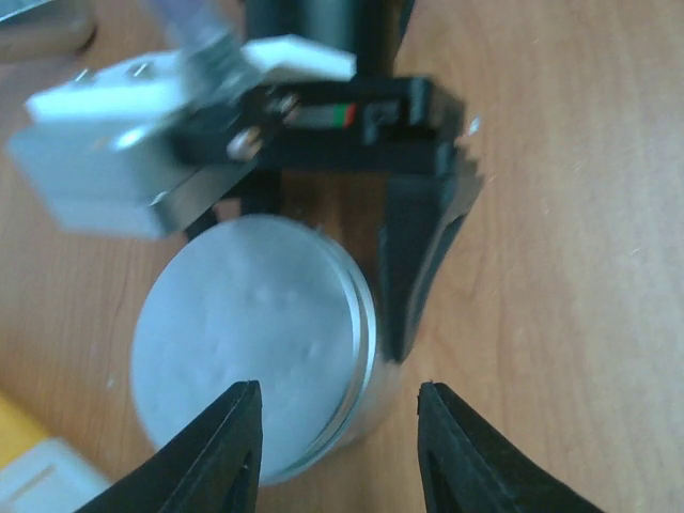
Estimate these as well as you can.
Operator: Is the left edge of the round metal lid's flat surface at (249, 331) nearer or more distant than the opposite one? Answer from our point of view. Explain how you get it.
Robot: Normal (right, down, forward): [-0.32, -0.28, -0.90]
Result: More distant.
